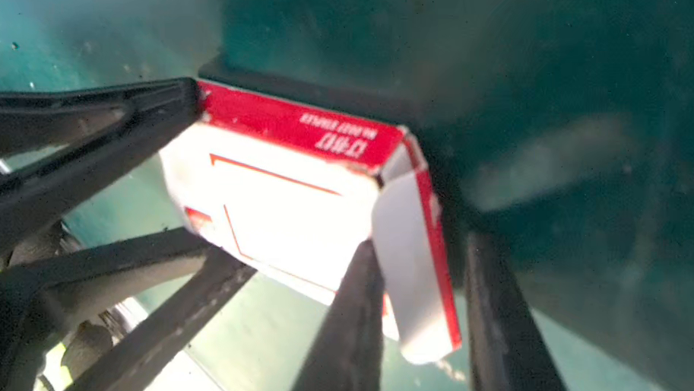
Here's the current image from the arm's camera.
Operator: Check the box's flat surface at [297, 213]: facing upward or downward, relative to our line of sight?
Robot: Downward.
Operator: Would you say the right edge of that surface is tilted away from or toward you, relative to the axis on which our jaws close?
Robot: Toward me.
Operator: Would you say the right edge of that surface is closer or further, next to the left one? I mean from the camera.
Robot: Closer.
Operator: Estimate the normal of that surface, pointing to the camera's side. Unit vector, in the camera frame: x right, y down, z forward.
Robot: (-0.58, 0.59, -0.56)
